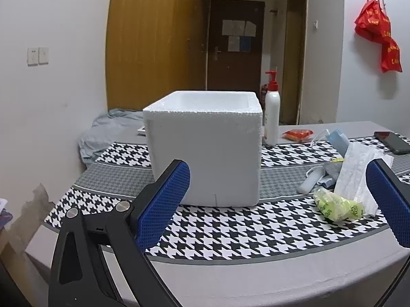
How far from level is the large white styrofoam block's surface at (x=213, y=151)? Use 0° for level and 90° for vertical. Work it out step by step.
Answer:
Normal (right, down, forward): x=-0.15, y=0.43, z=-0.89
Up: x=-0.06, y=-0.89, z=-0.45
Result: 88°.
